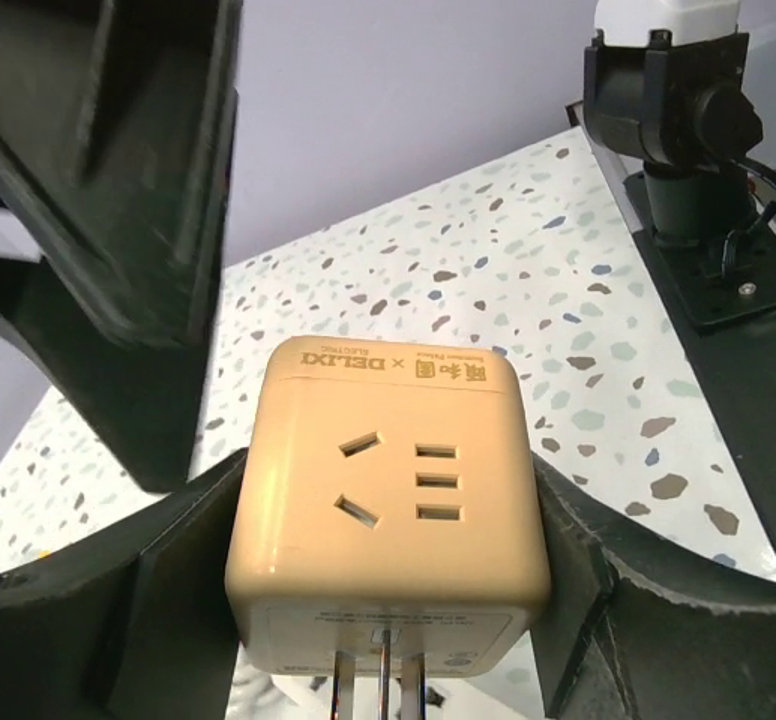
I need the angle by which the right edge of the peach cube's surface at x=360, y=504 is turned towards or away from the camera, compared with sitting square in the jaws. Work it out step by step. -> Normal (right, down, forward): (0.08, -0.64, -0.76)
Line between the fingertips: (1.00, 0.00, -0.04)
Result: away from the camera by 6°
